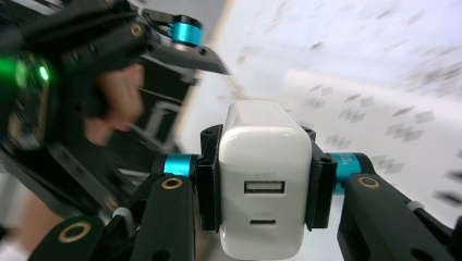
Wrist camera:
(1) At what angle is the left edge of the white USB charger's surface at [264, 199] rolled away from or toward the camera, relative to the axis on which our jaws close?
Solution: away by 2 degrees
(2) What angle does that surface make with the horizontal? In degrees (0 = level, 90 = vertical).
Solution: 60 degrees
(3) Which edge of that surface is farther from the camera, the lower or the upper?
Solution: lower
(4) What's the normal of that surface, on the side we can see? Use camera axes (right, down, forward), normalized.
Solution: x=-0.03, y=0.22, z=-0.98
